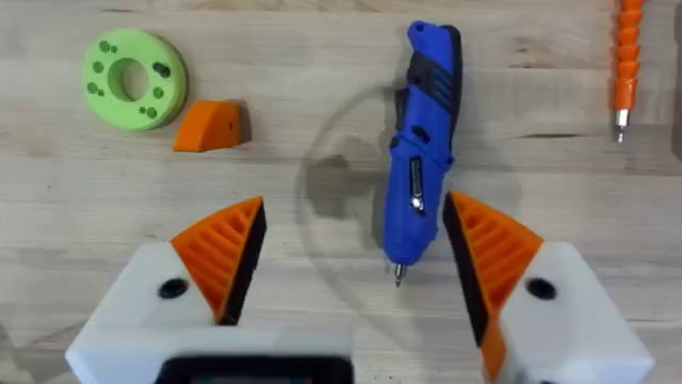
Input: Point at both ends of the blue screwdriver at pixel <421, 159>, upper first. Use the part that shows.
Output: <445, 22> and <399, 286>
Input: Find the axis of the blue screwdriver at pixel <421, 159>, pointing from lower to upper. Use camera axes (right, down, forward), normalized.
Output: (0.15, -0.98, -0.12)
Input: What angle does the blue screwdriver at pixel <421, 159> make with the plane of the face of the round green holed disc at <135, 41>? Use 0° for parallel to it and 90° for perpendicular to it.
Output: 3 degrees
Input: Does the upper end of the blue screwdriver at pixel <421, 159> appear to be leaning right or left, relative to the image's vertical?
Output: Right
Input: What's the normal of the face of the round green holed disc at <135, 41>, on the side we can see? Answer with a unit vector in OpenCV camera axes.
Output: (-0.06, 0.17, -0.98)
